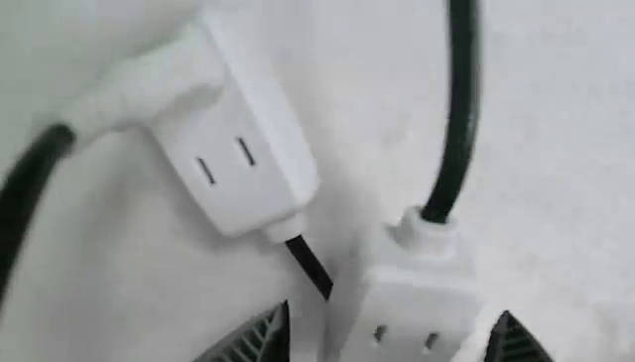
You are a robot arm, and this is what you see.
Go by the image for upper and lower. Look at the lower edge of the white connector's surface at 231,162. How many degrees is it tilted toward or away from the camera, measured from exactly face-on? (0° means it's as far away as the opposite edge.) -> 17° away
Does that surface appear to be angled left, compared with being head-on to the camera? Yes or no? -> yes
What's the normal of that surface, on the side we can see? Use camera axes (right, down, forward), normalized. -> (-0.13, 0.31, -0.94)
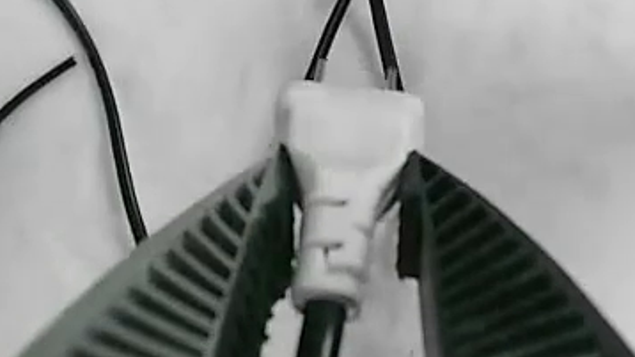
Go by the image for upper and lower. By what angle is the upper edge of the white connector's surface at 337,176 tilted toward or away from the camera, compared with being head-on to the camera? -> 27° away
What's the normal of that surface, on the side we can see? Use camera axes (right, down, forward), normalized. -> (0.03, -0.45, -0.89)
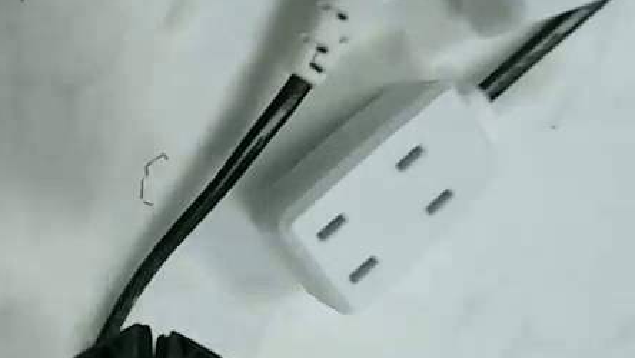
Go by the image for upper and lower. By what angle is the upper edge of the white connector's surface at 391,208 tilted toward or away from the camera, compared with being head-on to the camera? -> 7° toward
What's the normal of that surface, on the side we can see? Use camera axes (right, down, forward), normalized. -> (0.42, 0.06, -0.91)
